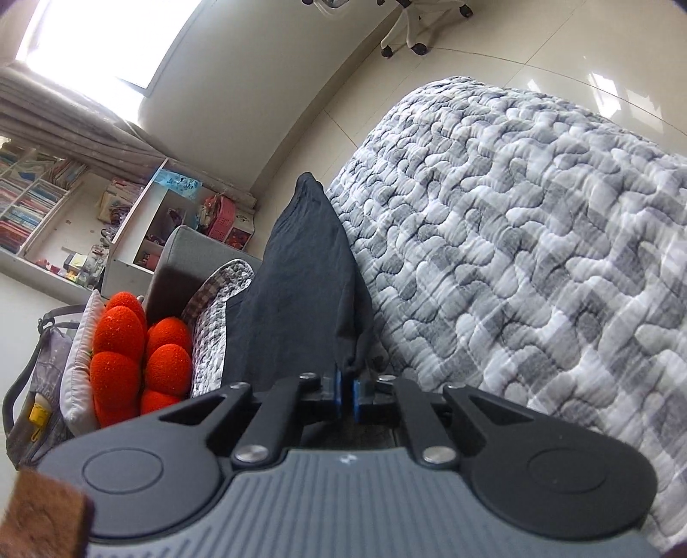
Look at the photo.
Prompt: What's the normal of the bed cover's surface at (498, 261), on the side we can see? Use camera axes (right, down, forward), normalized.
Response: [-0.75, -0.35, -0.55]

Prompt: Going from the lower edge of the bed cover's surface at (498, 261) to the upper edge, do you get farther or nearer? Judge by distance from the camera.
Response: farther

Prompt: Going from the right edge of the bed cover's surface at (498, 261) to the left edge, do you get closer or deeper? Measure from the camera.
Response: deeper

